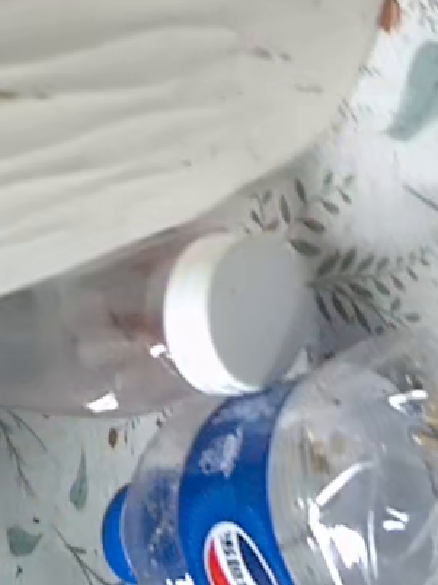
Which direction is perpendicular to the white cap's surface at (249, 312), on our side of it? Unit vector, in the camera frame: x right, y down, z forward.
[0.62, -0.04, -0.78]

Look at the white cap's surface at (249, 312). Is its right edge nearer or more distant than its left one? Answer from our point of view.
More distant.

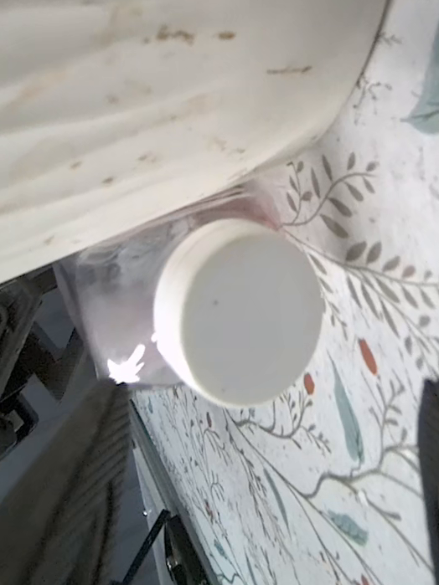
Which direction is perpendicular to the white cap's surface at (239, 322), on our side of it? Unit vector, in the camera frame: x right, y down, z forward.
[0.31, 0.22, -0.92]

